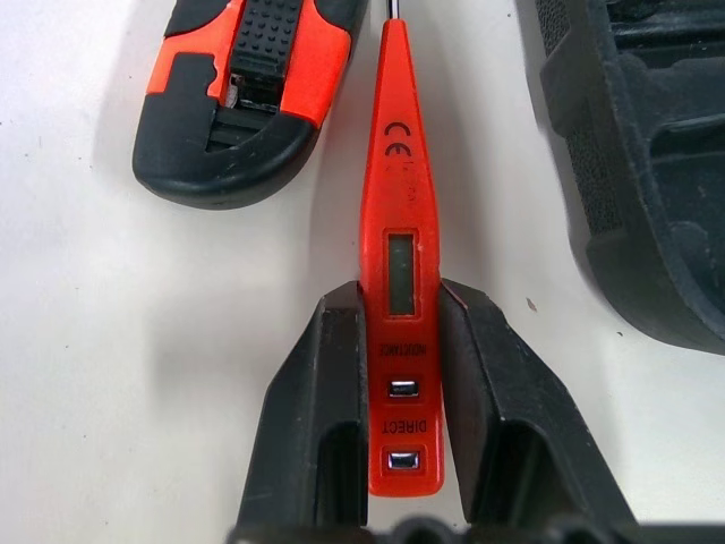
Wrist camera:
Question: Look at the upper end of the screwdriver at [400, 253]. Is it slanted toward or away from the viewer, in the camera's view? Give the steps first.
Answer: Ends: upper [393, 0]; lower [405, 497]
Axis, lower to upper (right, down, forward): [-0.01, -0.99, 0.15]
Result: Away

